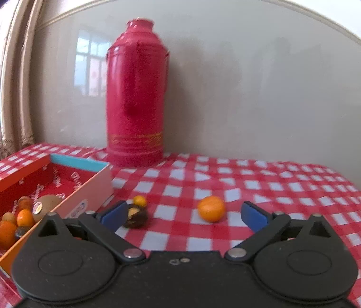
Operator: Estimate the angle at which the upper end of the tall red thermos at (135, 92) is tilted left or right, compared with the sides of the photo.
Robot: 2 degrees right.
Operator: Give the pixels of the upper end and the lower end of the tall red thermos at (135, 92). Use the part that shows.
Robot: (141, 18) and (135, 167)
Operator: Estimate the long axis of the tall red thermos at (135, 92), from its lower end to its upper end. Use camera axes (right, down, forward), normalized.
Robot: [0.06, -0.93, -0.37]
